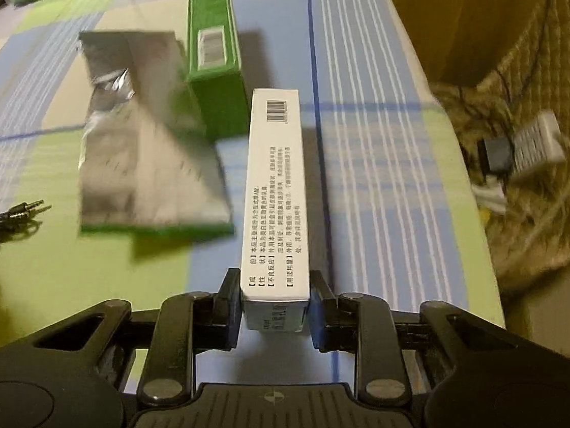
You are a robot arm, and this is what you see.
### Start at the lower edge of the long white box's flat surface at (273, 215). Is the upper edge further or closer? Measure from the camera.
Further

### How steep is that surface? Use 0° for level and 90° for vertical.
9°

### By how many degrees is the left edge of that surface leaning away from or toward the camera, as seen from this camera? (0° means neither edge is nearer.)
2° away from the camera

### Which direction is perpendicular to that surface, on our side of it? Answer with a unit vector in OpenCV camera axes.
x=0.00, y=-0.59, z=-0.81

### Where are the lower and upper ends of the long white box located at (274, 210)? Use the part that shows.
(273, 332) and (276, 88)

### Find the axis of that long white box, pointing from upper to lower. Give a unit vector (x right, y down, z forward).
x=0.00, y=0.81, z=-0.59

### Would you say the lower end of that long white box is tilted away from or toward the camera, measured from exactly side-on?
Toward the camera

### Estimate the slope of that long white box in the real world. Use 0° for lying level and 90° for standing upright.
8°

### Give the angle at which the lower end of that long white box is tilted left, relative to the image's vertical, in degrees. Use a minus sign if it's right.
1

